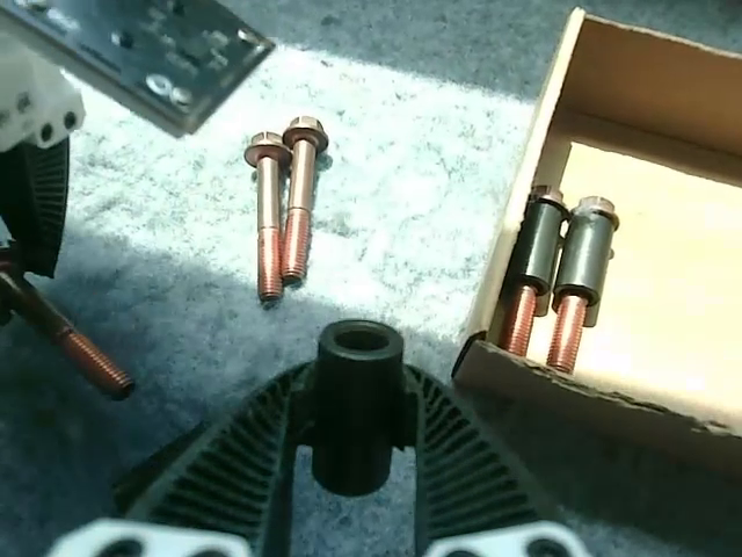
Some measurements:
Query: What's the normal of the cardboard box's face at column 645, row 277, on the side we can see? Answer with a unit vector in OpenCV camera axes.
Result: (0.01, -0.44, -0.90)
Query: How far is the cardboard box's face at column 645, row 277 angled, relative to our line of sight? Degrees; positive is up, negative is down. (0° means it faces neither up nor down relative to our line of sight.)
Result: 29
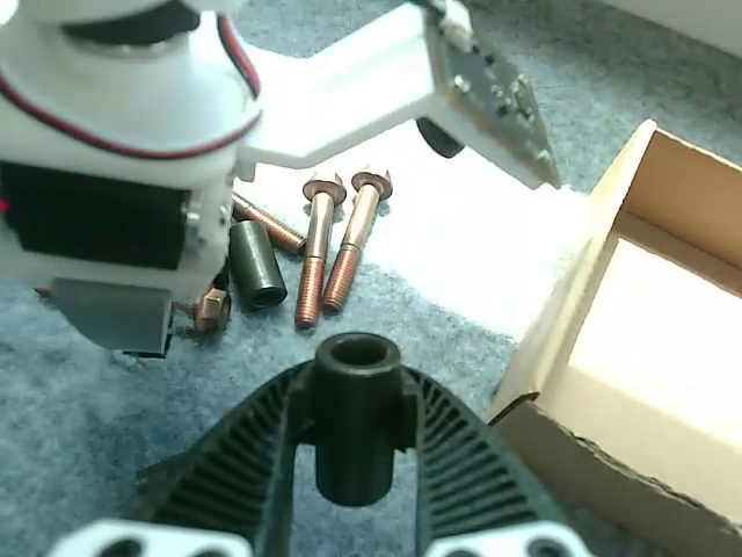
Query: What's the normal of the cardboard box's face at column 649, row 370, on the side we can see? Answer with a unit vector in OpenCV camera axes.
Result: (0.13, -0.52, -0.84)
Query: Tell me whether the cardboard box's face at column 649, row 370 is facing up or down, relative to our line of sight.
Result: up
